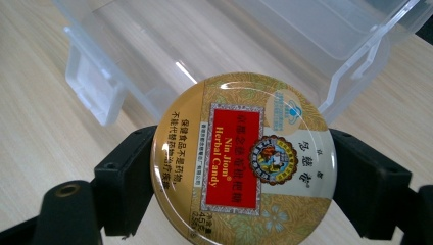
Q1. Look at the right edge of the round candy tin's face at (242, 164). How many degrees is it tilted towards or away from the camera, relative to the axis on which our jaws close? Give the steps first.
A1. Normal (right, down, forward): (-0.02, -0.26, -0.97)
Line between the fingertips: (1.00, 0.01, 0.01)
Result: 2 degrees towards.

